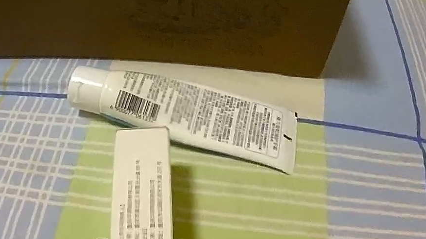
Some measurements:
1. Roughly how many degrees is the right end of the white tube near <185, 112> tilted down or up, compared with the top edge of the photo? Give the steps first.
Ends: right <300, 145>; left <69, 83>
Result: Down by 15 degrees
